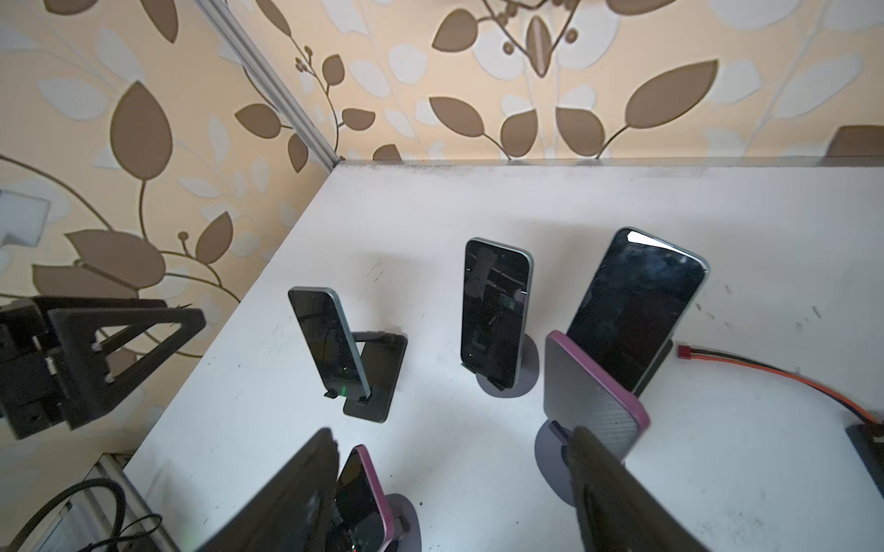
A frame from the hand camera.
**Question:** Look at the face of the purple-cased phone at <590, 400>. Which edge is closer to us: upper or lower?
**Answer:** upper

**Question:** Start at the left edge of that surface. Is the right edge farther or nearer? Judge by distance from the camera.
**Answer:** nearer

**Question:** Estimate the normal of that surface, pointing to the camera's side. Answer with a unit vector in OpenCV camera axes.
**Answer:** (-0.85, 0.49, -0.22)

